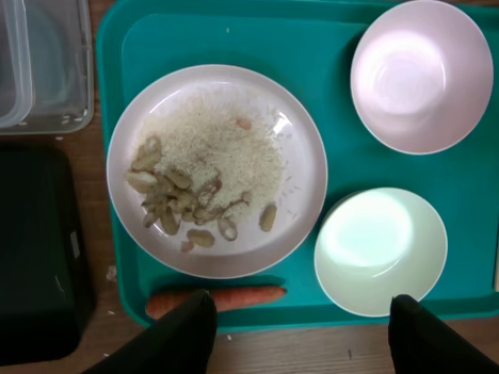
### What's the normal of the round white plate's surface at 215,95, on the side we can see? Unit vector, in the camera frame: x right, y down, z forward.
(-0.02, 0.19, -0.98)

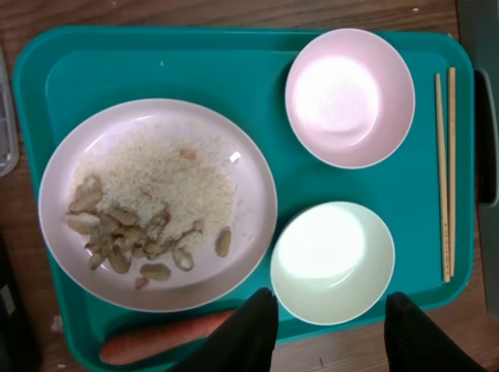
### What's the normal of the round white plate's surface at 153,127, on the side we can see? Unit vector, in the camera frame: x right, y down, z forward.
(0.07, 0.14, -0.99)

